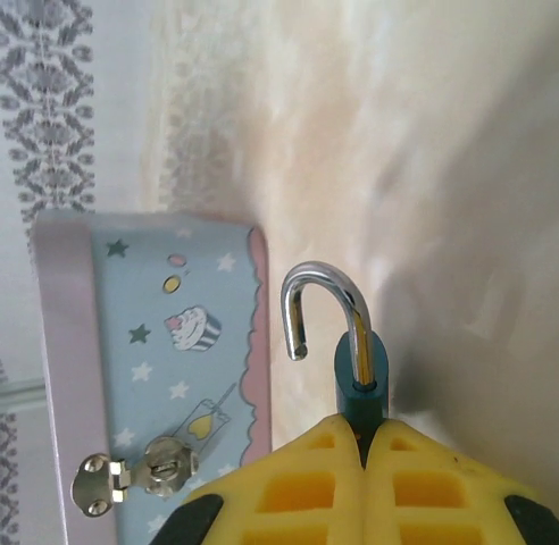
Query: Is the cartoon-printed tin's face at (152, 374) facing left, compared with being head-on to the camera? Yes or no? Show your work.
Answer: Normal (right, down, forward): x=0.42, y=0.15, z=-0.90
Result: No.
